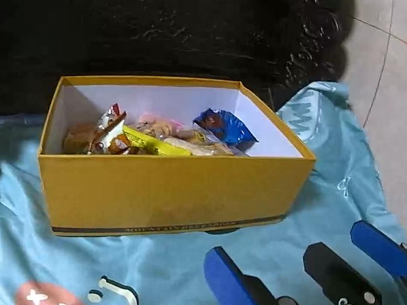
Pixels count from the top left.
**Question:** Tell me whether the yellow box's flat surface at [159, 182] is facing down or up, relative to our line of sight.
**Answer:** down

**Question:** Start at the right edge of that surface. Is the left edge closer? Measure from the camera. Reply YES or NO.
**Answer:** YES

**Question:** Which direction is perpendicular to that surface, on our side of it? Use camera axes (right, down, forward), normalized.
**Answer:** [0.30, 0.59, -0.75]

